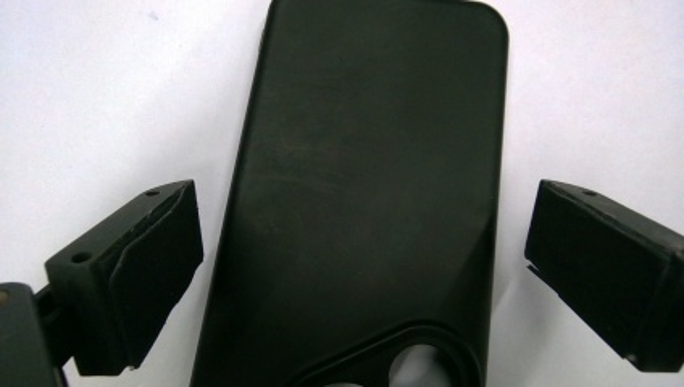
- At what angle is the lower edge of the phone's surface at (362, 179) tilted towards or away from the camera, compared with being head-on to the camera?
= 13° towards
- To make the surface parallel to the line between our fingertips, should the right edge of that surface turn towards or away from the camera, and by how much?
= 0°
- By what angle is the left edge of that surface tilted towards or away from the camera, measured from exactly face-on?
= 4° towards
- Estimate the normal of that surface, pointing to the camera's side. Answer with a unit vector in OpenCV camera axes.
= x=0.01, y=-0.18, z=-0.98
